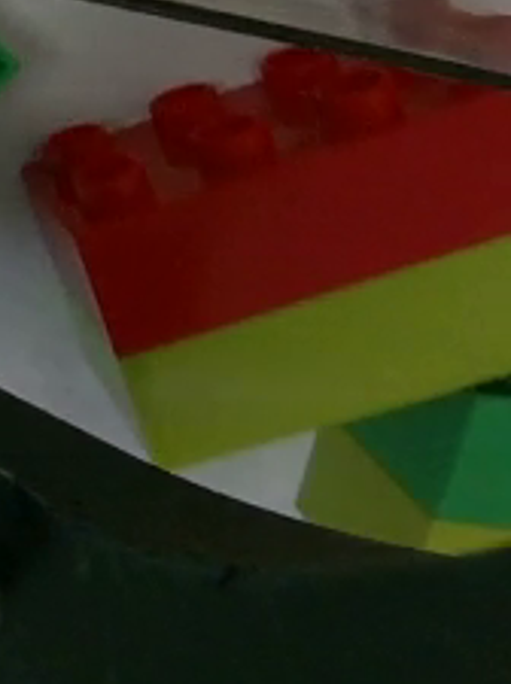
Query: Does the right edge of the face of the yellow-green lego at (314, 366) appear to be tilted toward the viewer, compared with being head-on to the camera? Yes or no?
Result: no
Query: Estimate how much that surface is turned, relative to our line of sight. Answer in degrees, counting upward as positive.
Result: -28
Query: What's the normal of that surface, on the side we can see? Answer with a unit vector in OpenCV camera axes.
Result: (0.35, 0.42, -0.84)
